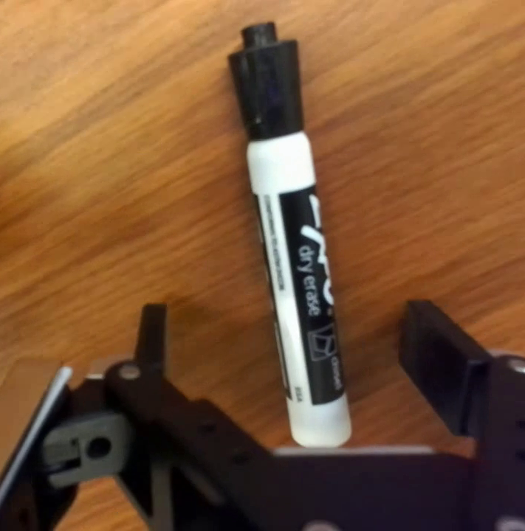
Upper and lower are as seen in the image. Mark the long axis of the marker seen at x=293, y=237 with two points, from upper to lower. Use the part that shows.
x=256, y=23 and x=329, y=447
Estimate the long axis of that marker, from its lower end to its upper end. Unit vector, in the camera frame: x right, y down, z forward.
[-0.18, -0.95, -0.27]
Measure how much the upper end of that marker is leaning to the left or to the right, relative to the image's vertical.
to the left by 10°
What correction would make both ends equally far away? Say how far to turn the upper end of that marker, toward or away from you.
turn it away from me by 15°
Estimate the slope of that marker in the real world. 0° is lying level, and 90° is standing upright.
0°
